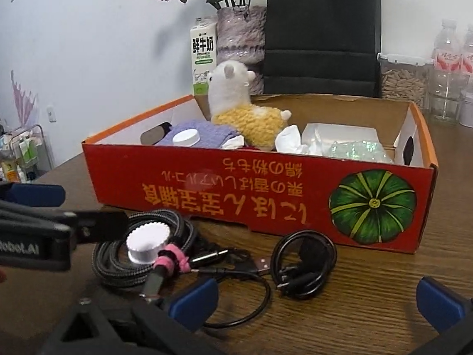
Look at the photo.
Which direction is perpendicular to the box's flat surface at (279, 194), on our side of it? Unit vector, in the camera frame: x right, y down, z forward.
[-0.43, 0.46, -0.78]
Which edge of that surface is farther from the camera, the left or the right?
the left edge
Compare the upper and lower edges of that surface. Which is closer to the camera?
the upper edge
